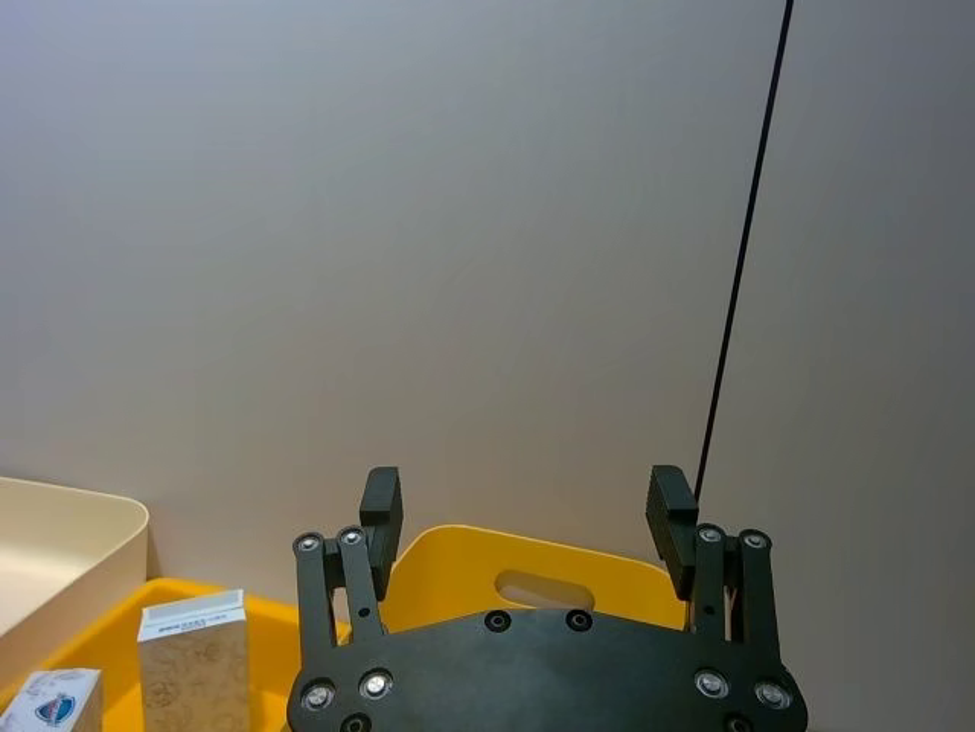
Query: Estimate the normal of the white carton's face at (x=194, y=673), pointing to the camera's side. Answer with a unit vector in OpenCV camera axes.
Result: [0.43, 0.24, -0.87]
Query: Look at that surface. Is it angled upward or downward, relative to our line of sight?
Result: Down
